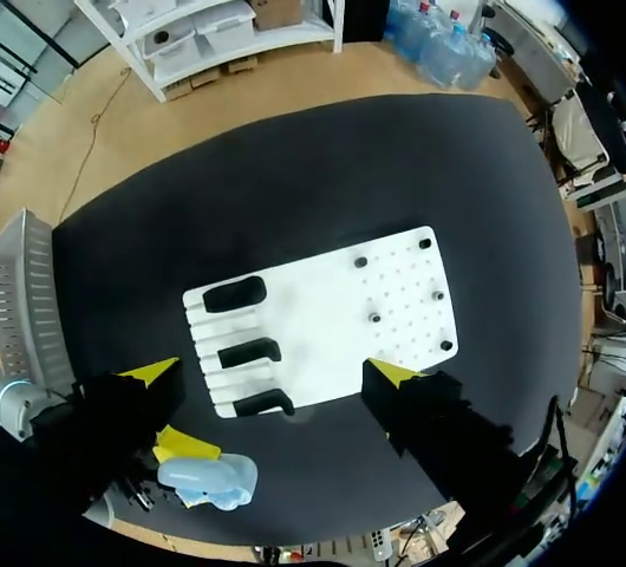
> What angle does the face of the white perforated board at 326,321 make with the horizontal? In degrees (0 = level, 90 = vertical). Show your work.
Normal (right, down, forward): [0.02, -0.02, -1.00]
Up: [0.03, -0.02, -1.00]
Result: 0 degrees.
